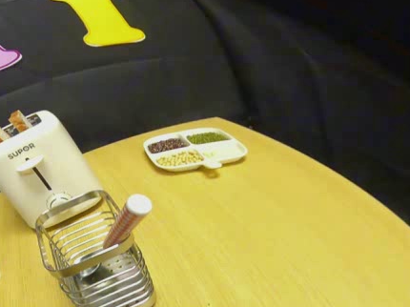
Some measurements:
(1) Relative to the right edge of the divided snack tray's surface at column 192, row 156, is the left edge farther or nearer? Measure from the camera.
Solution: Farther.
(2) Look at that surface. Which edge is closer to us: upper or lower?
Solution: Lower.
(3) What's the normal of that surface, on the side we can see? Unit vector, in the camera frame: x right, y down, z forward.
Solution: x=-0.13, y=-0.88, z=-0.45
